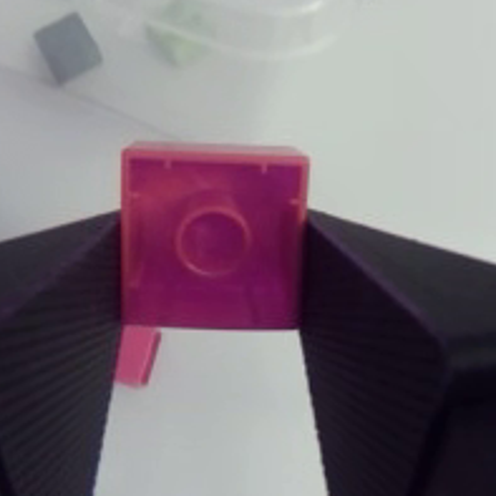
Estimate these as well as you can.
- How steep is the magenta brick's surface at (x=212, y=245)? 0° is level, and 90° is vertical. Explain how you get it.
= Normal (right, down, forward): (0.06, 0.27, -0.96)
Up: (0.05, -0.23, -0.97)
Result: 29°
